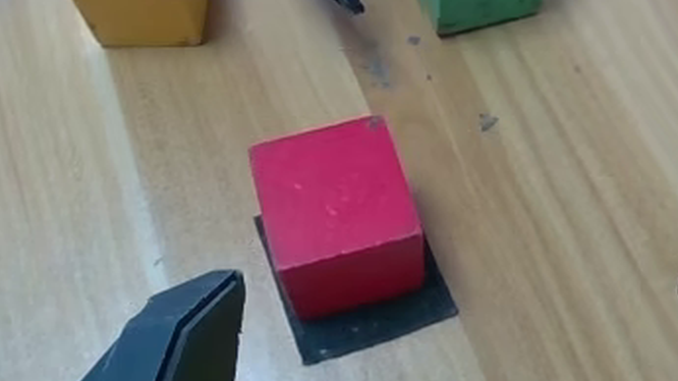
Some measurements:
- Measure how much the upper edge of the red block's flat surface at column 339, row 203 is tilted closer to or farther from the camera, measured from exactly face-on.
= 29 degrees farther.
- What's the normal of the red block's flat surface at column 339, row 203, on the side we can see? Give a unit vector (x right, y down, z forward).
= (-0.07, -0.50, -0.86)
